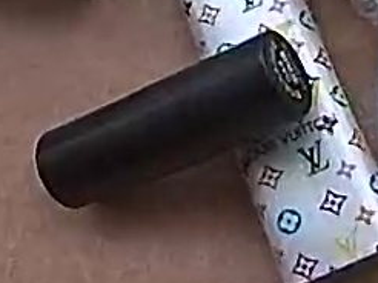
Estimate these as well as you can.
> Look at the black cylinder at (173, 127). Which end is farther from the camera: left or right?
Left
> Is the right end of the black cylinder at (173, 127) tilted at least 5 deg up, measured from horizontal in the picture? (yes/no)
Yes
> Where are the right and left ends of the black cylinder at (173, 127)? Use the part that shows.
(305, 69) and (39, 180)
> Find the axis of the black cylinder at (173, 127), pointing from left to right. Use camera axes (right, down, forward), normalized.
x=0.83, y=-0.35, z=-0.43
